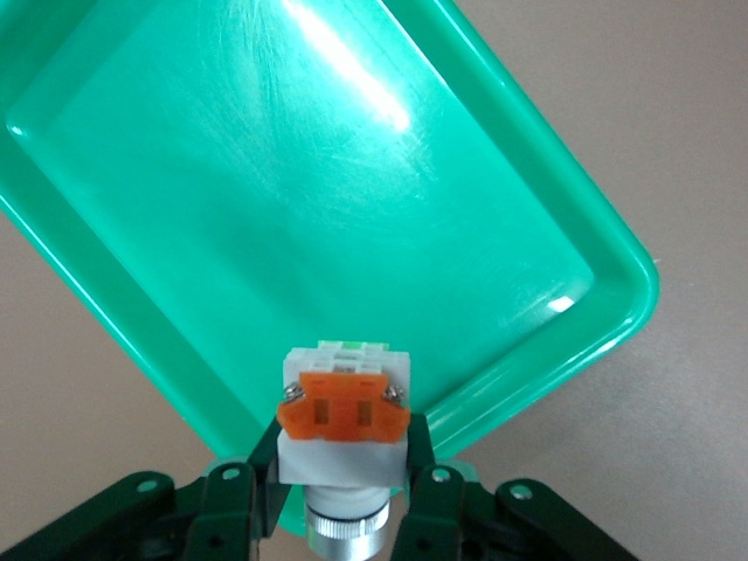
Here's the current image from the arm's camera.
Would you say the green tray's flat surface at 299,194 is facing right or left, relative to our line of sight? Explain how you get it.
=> Normal (right, down, forward): [-0.14, 0.19, -0.97]
Result: Left
